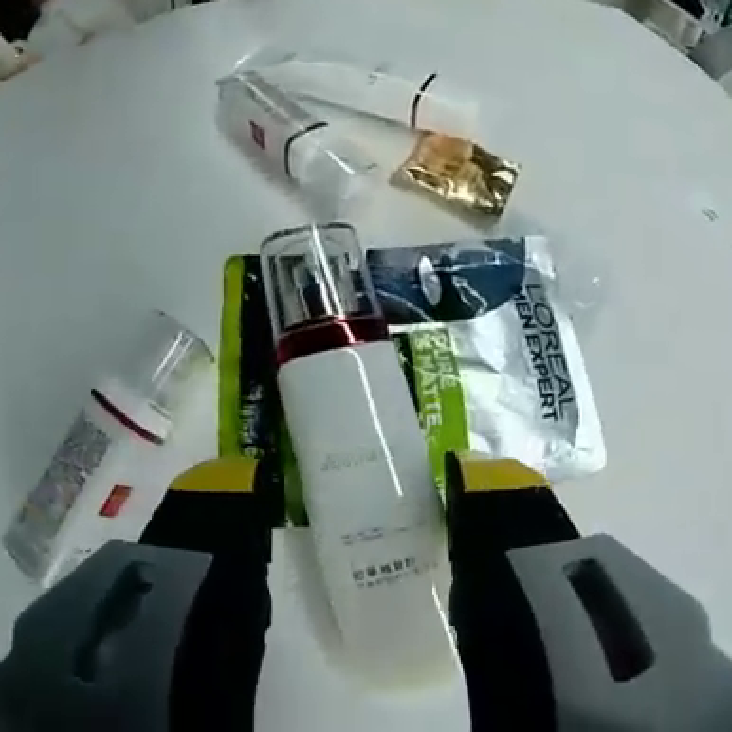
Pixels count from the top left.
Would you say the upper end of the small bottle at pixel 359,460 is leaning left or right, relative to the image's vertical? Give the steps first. Ends: upper 312,225; lower 413,685
Result: left
